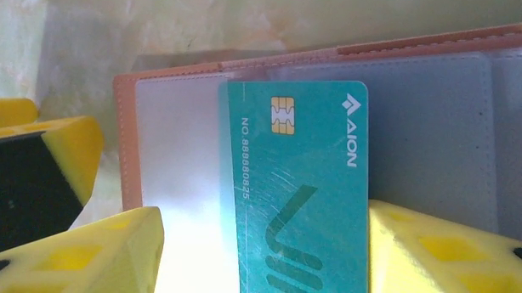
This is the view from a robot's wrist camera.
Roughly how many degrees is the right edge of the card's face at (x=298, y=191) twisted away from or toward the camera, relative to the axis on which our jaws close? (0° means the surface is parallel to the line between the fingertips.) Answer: Toward by 34 degrees
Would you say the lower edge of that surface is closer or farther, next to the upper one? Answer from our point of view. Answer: Farther
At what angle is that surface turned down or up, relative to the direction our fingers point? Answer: Up by 20 degrees
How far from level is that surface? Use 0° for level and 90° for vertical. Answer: 3 degrees
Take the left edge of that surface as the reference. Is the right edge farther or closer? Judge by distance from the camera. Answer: Closer
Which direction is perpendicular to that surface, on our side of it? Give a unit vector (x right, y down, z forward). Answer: [-0.54, 0.22, -0.81]
